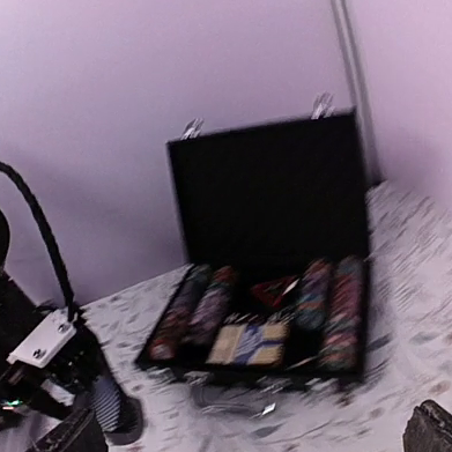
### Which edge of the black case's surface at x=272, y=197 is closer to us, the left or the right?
right

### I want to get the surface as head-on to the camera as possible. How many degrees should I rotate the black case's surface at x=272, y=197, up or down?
turn it up by 11 deg

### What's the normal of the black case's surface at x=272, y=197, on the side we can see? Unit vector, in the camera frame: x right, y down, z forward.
x=-0.40, y=0.26, z=-0.88

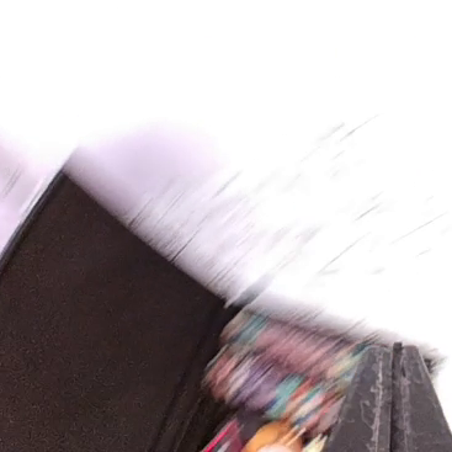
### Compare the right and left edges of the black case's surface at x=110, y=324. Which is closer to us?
left

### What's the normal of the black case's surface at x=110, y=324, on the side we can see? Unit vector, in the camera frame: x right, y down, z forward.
x=0.60, y=0.08, z=-0.80

